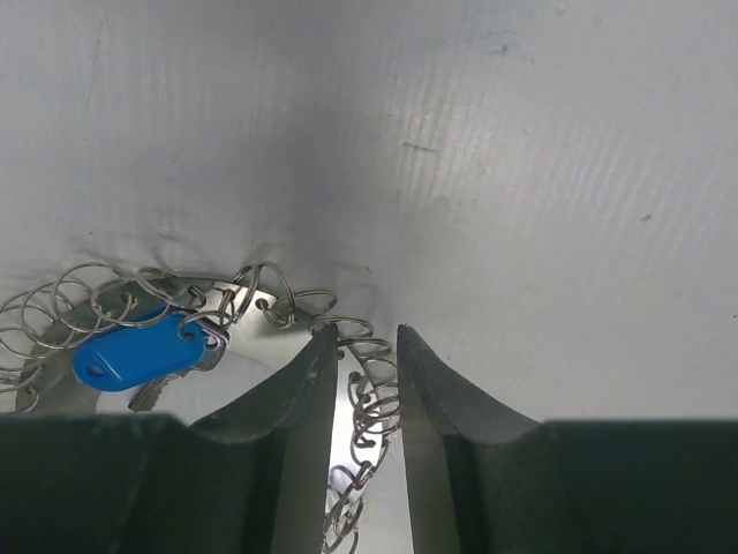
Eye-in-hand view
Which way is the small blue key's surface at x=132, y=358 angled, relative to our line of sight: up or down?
Down.
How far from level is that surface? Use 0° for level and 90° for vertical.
6°.
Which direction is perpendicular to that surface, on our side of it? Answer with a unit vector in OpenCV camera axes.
x=0.05, y=0.29, z=-0.96
